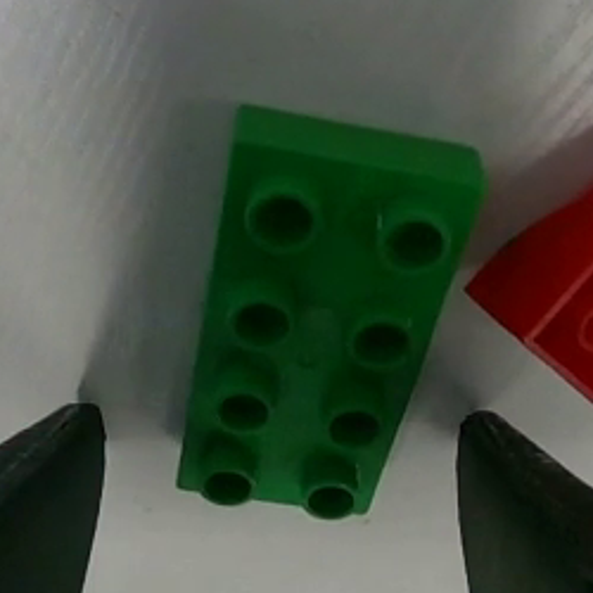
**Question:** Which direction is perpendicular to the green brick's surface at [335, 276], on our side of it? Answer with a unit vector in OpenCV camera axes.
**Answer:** [-0.02, 0.60, -0.80]

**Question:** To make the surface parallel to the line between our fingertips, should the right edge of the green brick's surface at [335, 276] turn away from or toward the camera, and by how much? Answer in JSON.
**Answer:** {"turn": "none", "degrees": 0}

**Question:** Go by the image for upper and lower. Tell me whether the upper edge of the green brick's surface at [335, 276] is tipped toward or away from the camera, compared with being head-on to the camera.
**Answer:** Toward.

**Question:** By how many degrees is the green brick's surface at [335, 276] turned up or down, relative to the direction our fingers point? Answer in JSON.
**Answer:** {"direction": "up", "degrees": 12}

